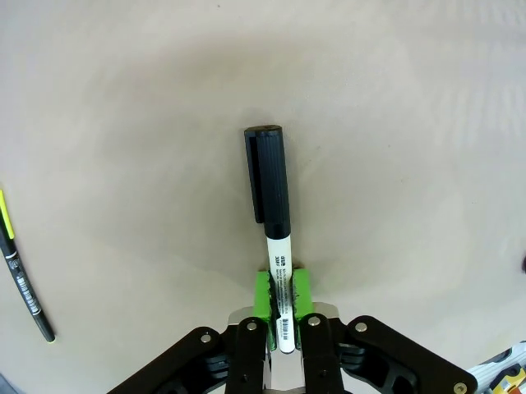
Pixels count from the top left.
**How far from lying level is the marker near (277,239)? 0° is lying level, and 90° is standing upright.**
4 degrees.

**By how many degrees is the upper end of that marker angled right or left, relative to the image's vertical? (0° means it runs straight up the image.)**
7 degrees left.

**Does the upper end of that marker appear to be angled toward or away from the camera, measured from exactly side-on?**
Toward.

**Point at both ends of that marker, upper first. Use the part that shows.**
(262,125) and (291,352)

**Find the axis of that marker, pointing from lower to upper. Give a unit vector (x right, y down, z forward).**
(-0.13, -0.94, -0.31)

